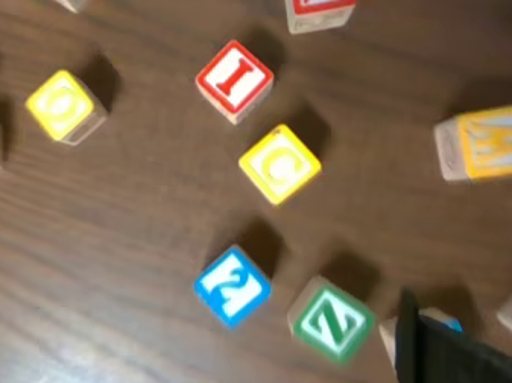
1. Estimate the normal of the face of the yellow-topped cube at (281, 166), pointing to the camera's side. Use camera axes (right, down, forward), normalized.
x=0.02, y=-0.01, z=-1.00
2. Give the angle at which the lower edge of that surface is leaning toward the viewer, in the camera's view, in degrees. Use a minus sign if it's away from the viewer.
4
